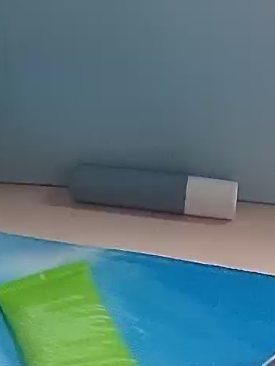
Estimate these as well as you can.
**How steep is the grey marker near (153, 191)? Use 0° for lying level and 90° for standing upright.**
0°

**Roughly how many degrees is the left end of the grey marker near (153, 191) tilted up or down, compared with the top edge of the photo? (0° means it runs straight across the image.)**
7° up

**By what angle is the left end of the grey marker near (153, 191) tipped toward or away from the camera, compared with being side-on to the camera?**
7° away from the camera

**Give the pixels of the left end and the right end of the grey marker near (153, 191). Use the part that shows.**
(70, 182) and (236, 202)

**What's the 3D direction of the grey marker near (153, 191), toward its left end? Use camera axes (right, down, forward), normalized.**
[-0.98, -0.11, 0.15]

